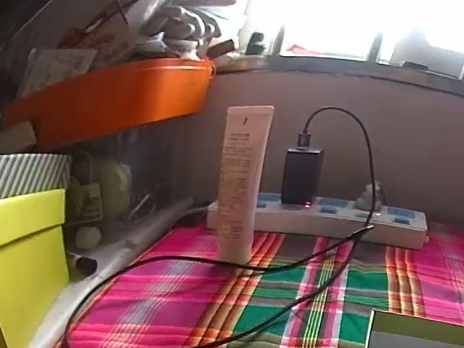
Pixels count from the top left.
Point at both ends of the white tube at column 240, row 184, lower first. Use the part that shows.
column 234, row 263 and column 252, row 105

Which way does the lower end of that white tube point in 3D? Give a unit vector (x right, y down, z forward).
[-0.03, 0.99, 0.11]

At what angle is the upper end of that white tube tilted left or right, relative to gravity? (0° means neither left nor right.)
1° right.

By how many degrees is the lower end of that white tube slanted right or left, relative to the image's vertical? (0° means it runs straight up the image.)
6° left.

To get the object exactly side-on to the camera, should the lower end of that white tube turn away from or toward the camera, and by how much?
Turn it 8° toward the camera.

